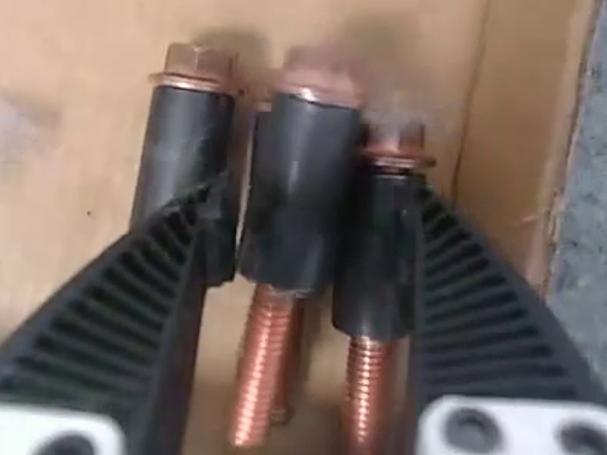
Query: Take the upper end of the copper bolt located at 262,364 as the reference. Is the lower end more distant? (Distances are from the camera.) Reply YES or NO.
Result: YES
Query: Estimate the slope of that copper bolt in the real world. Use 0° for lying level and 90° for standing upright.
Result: 1 deg.
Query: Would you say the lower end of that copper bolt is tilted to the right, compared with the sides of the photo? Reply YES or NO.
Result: NO
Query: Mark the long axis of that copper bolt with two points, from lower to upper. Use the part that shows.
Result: 246,448 and 277,287
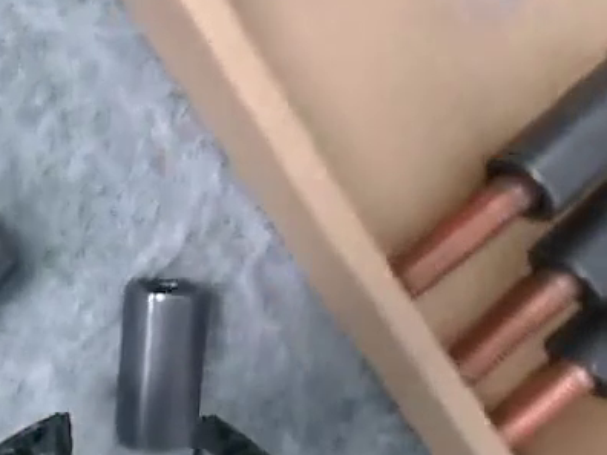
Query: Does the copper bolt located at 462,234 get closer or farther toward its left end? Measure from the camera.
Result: Closer.
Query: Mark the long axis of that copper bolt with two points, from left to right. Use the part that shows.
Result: 399,282 and 529,182
